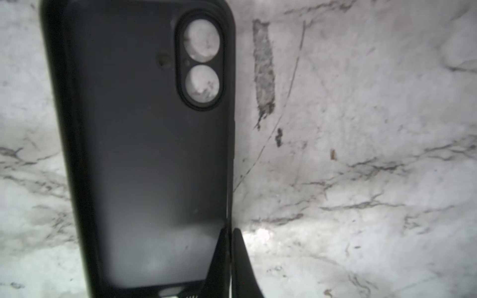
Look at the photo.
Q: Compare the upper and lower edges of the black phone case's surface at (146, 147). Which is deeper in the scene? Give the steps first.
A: Normal (right, down, forward): (0.01, 0.27, -0.96)
Result: lower
